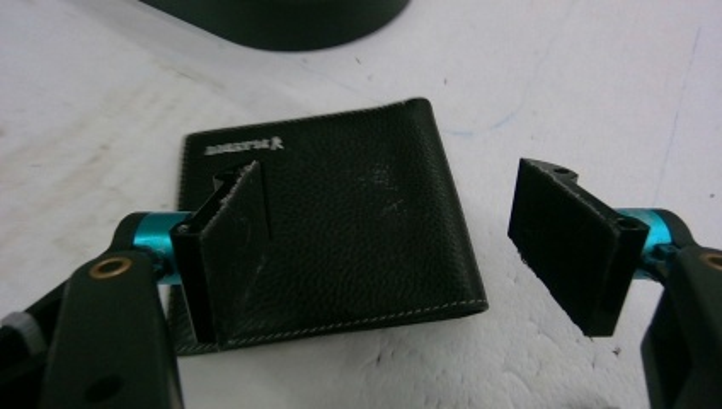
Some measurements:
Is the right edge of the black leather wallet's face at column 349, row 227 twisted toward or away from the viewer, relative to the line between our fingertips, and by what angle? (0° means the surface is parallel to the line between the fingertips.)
3° toward.
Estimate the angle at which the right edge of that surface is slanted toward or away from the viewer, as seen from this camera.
4° toward.
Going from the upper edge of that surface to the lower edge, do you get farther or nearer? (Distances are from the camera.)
Nearer.
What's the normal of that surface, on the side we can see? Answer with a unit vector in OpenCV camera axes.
x=-0.04, y=-0.47, z=-0.88
